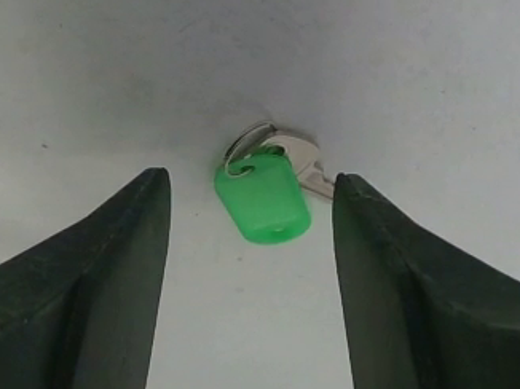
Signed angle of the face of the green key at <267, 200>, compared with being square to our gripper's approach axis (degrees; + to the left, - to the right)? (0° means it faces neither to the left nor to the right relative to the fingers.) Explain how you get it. Normal (right, down, forward): x=0.22, y=0.80, z=-0.56
Fingers: x=0.00, y=-0.85, z=0.53
Result: -13
